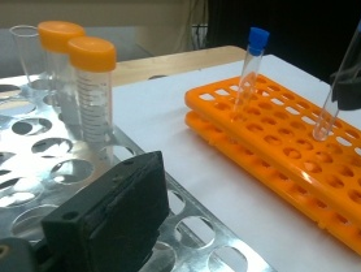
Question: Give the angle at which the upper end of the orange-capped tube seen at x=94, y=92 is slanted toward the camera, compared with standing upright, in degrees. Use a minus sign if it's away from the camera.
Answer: 5

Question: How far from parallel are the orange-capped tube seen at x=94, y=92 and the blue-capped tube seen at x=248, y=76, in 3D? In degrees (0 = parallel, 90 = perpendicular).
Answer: 4 degrees

